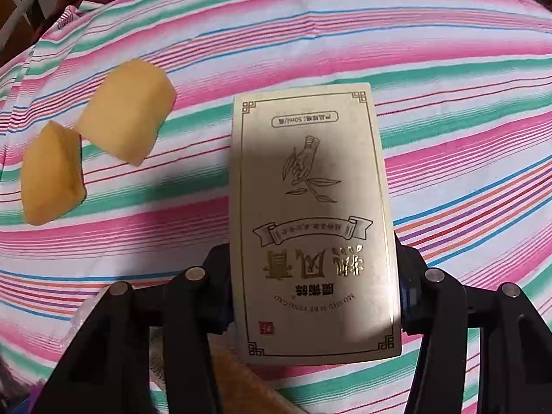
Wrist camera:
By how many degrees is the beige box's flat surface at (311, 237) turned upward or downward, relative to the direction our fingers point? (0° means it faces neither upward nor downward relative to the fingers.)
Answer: 37° up
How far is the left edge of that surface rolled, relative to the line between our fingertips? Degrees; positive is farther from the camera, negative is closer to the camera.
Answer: 2
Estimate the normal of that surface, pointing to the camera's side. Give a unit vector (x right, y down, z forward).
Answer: x=-0.16, y=-0.16, z=-0.97
